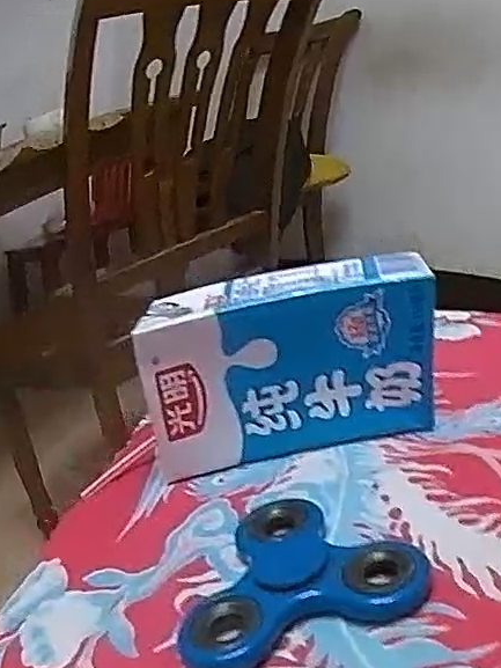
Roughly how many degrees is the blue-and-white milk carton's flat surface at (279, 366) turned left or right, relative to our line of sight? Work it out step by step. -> Normal (right, down, forward): x=-0.06, y=0.32, z=-0.95
Result: Left by 1°
